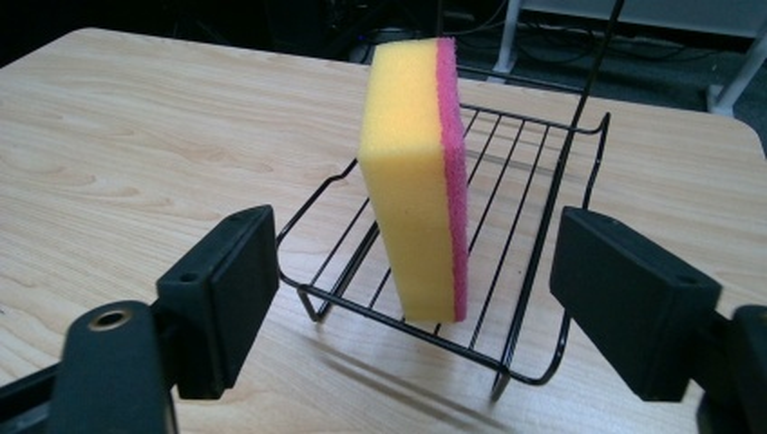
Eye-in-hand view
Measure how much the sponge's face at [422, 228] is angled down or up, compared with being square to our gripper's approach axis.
Down by 31°.
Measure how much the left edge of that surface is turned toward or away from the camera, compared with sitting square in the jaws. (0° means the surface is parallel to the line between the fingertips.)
Away from the camera by 4°.
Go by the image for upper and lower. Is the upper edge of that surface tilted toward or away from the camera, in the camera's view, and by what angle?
Toward the camera by 50°.
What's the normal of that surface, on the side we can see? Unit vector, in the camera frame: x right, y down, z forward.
(-0.06, 0.74, -0.67)
